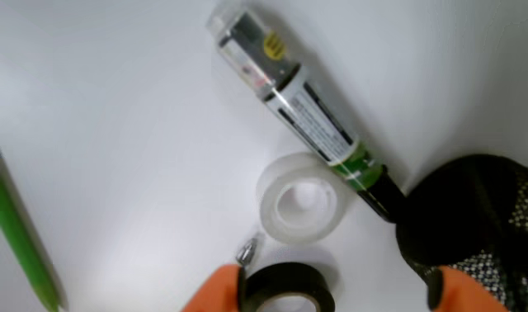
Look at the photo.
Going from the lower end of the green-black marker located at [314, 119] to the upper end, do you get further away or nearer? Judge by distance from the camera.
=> nearer
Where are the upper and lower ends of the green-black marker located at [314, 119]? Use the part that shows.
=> [217, 8] and [401, 217]
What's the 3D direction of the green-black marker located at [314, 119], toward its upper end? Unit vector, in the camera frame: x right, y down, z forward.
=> [-0.70, -0.64, -0.32]
